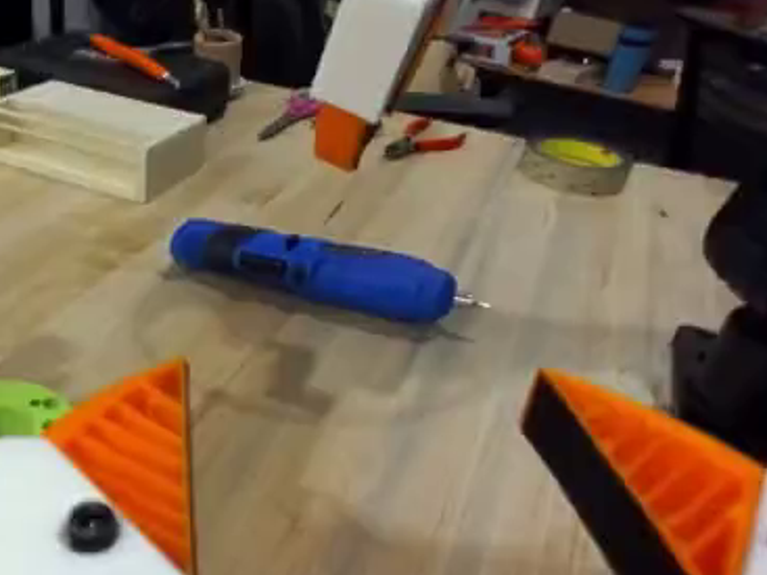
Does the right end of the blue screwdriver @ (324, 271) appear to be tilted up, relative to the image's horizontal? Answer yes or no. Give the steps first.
Ends: right (487, 308); left (172, 237)
Result: no
